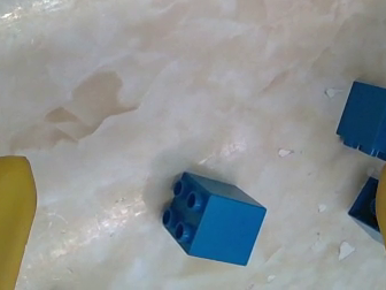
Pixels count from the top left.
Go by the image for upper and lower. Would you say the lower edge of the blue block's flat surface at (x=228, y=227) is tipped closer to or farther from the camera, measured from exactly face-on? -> Farther.
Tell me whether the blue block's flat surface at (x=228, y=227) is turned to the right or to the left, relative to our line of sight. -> Right.
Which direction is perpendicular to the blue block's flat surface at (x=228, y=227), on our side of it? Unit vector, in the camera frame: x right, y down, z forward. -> x=0.44, y=0.30, z=-0.85
